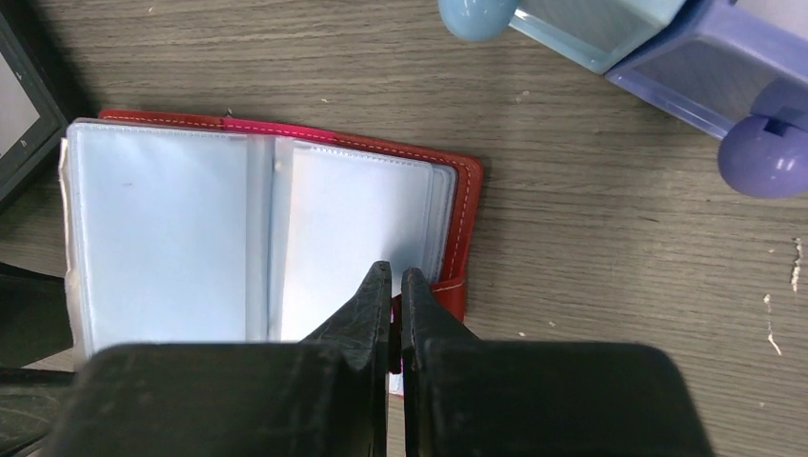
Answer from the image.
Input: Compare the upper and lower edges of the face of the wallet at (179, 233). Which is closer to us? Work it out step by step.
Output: Normal (right, down, forward): (0.26, 0.25, -0.93)
Result: Upper
